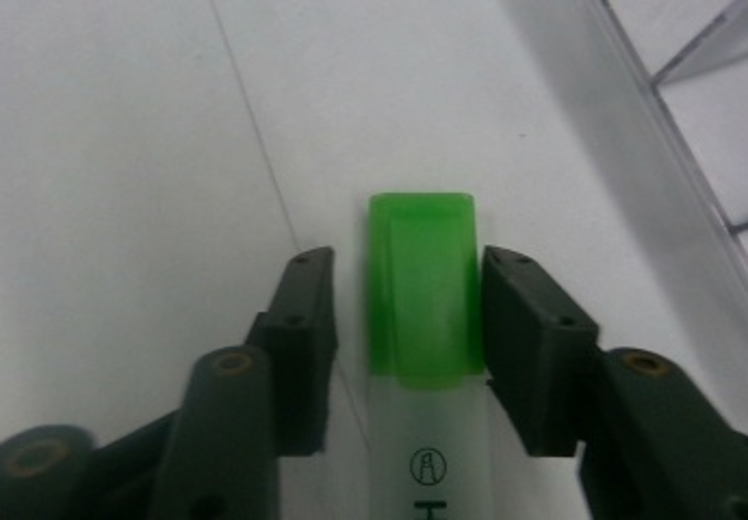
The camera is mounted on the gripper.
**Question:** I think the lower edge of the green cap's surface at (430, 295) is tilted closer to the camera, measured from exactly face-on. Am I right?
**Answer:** Yes.

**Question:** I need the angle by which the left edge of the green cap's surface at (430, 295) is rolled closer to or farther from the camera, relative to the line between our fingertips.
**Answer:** 0 deg.

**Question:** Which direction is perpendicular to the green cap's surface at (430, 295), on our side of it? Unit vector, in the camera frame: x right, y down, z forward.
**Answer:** [0.03, -0.23, -0.97]

